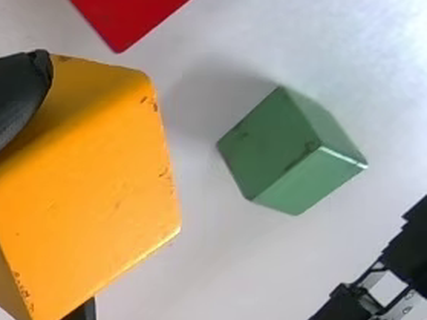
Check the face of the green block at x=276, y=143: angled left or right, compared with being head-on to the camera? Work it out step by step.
Normal (right, down, forward): x=-0.59, y=-0.24, z=-0.77
Result: left
